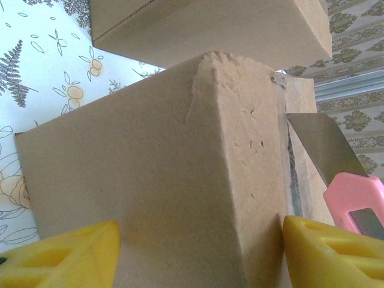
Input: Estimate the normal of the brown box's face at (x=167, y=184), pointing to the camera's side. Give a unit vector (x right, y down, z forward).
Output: [-0.58, 0.12, -0.80]
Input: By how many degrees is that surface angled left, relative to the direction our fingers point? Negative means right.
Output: 36
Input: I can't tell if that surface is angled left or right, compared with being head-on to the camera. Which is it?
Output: left
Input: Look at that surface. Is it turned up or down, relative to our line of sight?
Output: down
